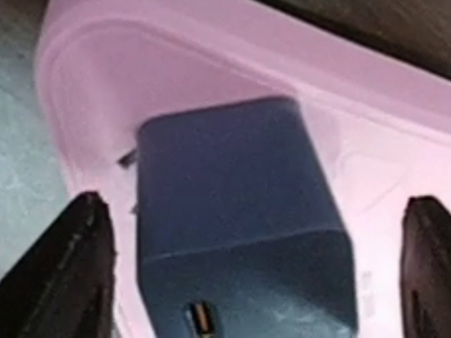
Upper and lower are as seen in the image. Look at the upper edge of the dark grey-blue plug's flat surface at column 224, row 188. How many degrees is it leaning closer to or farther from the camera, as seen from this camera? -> Farther by 50°
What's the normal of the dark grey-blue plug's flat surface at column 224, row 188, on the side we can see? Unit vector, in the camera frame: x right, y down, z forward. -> x=-0.13, y=-0.77, z=-0.62
